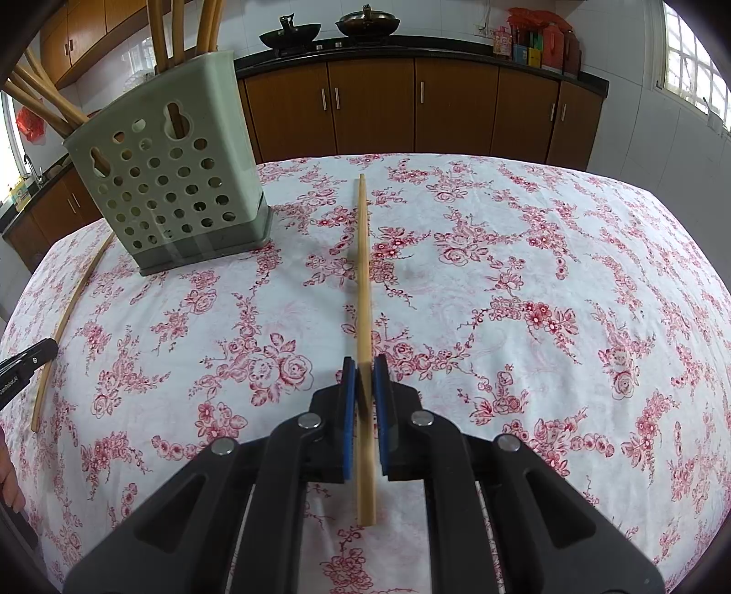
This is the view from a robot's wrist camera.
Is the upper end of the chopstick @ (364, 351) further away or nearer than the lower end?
further away
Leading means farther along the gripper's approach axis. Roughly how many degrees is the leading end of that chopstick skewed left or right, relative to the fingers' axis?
left by 1°
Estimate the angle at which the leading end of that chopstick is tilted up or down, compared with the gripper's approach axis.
up by 36°
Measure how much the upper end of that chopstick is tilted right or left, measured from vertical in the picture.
left by 1°
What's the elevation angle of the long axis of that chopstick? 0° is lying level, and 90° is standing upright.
1°
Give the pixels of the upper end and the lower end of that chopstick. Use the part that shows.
(362, 174) and (366, 526)
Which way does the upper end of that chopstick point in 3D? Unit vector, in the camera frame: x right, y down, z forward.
(-0.01, -0.77, 0.63)
